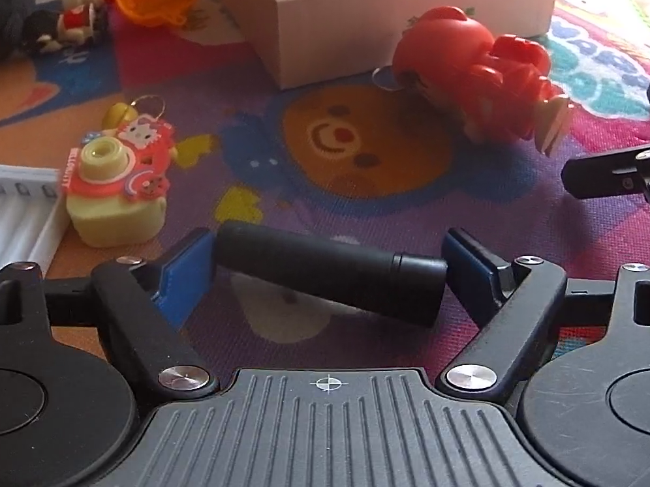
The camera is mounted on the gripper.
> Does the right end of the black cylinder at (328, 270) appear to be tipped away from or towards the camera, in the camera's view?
Towards.
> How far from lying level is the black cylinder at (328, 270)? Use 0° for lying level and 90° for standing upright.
3°.
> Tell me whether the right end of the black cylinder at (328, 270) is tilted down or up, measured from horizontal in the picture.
Down.
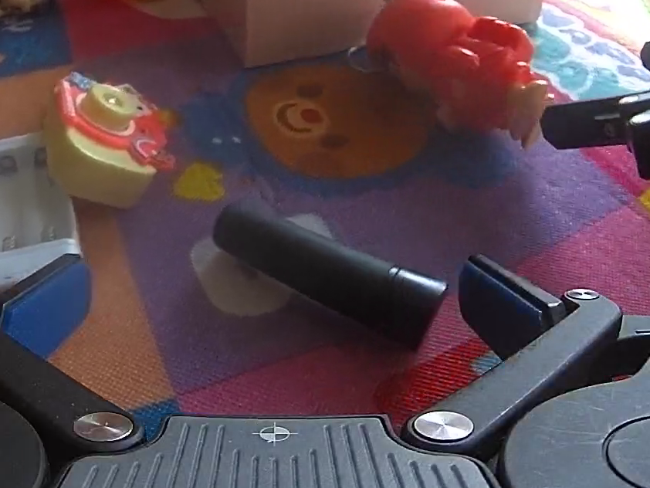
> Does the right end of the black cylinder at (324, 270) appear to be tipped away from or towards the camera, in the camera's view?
Towards.
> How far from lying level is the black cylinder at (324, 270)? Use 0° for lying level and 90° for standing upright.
3°.
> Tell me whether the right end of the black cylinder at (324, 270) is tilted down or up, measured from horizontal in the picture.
Down.
